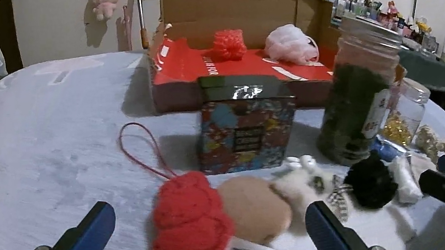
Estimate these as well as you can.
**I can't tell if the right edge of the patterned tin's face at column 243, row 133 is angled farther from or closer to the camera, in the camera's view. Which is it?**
Farther from the camera

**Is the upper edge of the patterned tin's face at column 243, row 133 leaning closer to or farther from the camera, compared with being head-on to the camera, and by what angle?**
Closer to the camera by 37°

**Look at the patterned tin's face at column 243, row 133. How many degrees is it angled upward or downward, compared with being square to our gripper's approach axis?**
Downward by 21°

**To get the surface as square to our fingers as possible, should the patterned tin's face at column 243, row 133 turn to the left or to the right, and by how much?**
Turn it to the left by 9°

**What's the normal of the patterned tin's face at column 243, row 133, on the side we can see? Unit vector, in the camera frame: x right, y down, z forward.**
x=0.20, y=0.55, z=-0.81

